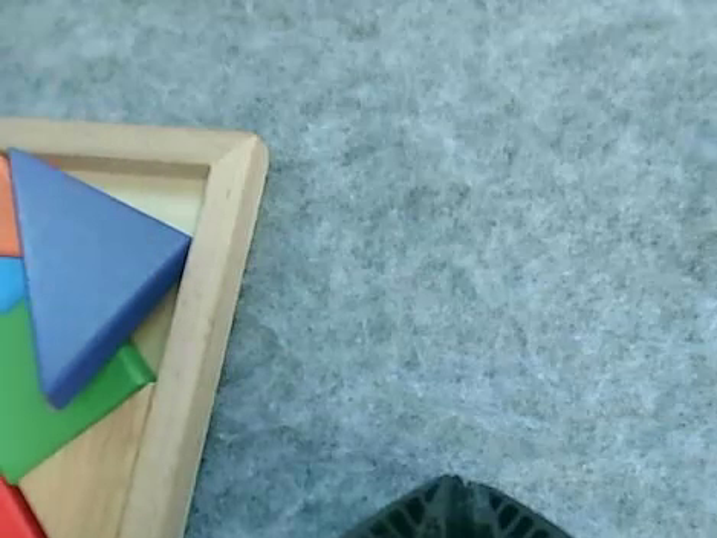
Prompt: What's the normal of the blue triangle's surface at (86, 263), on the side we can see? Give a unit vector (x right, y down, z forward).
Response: (-0.05, -0.57, -0.82)

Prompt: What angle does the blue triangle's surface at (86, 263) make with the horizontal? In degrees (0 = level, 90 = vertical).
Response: 18 degrees

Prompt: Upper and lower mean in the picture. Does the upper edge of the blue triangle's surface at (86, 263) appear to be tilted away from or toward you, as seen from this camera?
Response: away

